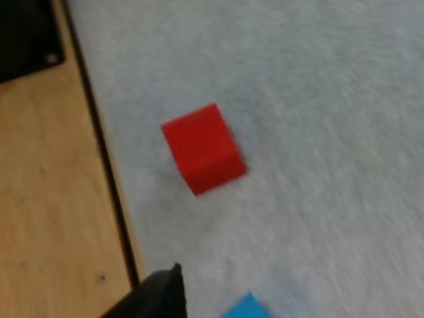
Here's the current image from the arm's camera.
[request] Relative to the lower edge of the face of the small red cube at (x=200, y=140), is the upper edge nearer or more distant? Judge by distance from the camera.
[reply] more distant
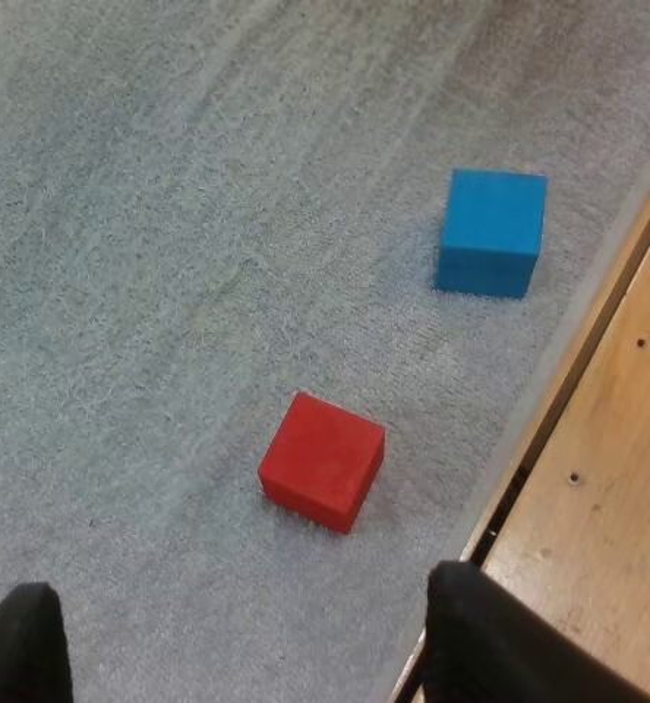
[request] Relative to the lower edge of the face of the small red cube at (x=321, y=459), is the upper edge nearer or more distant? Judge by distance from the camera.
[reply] more distant
